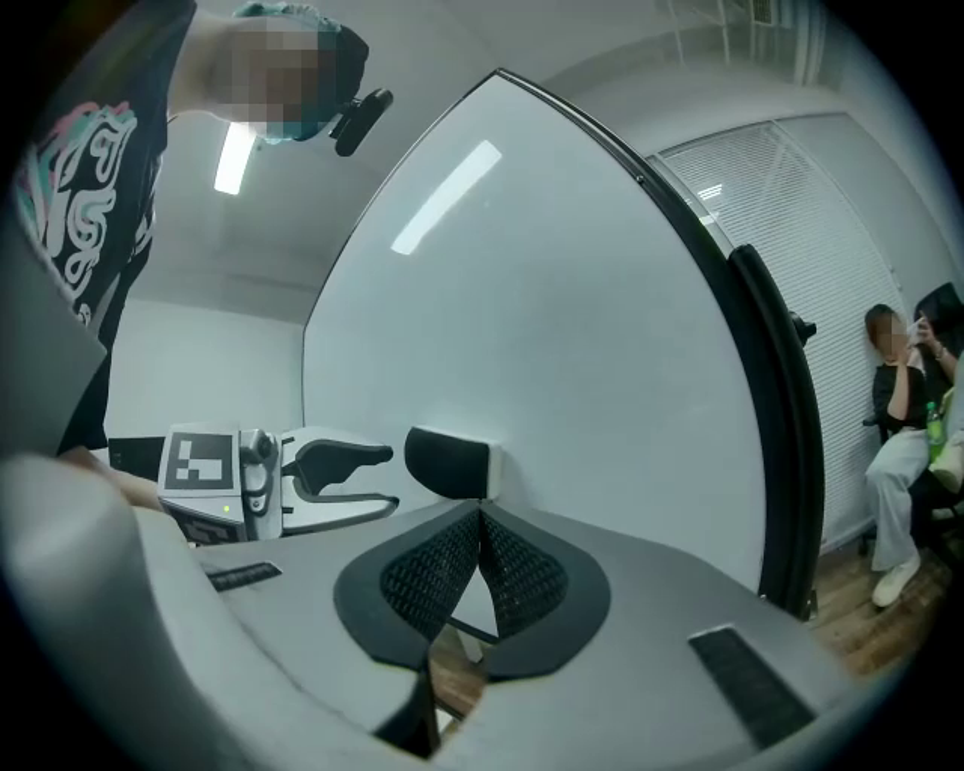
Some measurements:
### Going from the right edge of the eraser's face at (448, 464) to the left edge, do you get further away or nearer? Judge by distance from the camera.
Further away

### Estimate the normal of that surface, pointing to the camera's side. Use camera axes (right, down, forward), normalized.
x=-0.60, y=-0.12, z=-0.79

